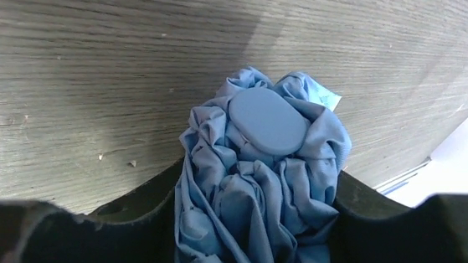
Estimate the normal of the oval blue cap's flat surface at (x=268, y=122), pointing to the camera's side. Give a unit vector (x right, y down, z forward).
x=0.06, y=-0.54, z=-0.84
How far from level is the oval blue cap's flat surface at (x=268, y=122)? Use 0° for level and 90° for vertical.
86°
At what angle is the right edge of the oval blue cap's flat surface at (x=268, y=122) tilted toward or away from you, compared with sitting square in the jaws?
Away by 7°
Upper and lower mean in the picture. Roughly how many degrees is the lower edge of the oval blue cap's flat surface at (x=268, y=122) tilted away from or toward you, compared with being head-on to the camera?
Toward by 35°
